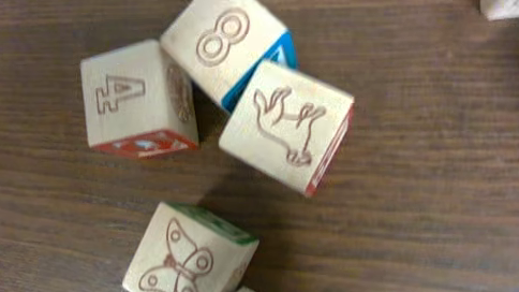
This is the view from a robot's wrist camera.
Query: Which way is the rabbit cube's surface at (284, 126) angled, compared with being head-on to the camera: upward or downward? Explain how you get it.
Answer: Normal (right, down, forward): (-0.20, -0.18, -0.96)
Result: upward
